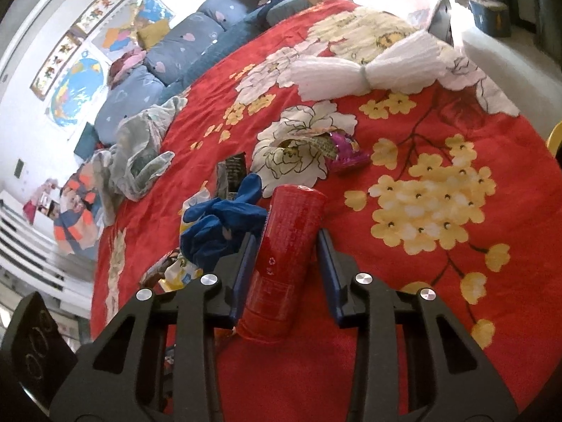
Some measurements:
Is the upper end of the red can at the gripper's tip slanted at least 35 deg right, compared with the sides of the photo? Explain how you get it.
Ends: upper (300,185); lower (261,344)
Result: Nope
